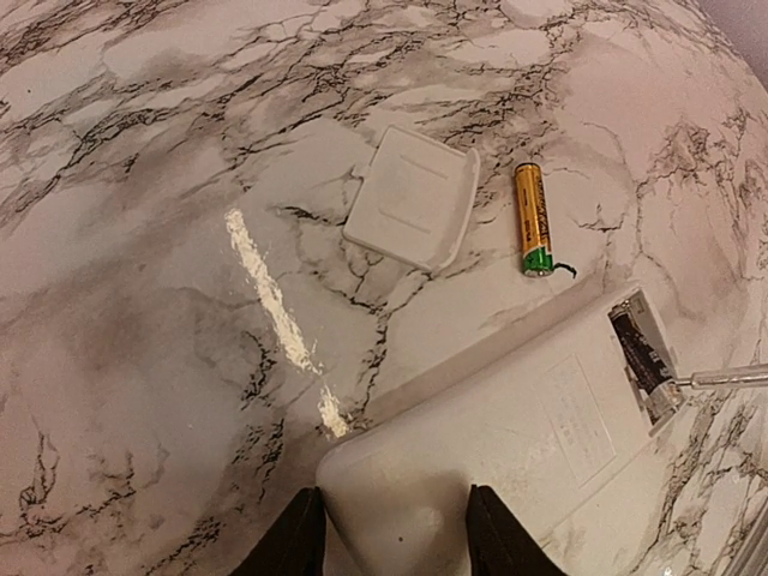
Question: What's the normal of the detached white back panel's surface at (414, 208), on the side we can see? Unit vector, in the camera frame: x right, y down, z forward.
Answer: [0.20, -0.26, -0.94]

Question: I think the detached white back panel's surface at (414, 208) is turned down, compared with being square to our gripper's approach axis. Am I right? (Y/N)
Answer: N

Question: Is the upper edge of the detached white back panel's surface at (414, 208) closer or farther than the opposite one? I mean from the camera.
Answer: Farther.

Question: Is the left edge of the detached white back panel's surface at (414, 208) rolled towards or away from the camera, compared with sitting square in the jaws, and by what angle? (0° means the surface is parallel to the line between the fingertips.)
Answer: Towards by 14°.

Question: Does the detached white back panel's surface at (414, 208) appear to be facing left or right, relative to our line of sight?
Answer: Right.

